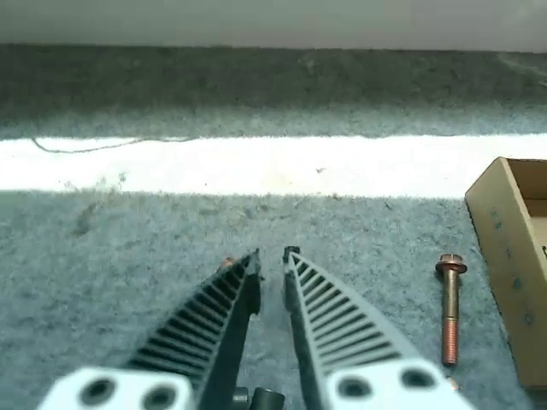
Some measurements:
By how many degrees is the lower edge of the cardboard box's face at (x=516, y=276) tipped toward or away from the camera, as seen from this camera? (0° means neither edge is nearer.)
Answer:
2° toward
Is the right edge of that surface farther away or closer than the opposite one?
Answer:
Closer
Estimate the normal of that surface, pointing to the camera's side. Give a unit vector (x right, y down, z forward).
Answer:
[-1.00, -0.08, -0.05]
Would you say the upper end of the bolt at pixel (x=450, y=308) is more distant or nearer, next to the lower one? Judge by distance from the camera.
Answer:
More distant
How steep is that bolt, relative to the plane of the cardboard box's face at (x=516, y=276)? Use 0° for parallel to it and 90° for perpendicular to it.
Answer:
13°
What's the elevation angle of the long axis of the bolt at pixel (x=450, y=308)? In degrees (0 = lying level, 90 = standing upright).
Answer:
5°
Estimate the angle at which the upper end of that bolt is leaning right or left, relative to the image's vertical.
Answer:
1° right
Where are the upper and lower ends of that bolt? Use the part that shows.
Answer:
(x=451, y=253) and (x=449, y=365)
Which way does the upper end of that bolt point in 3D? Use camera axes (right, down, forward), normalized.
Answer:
[0.26, -0.82, 0.52]
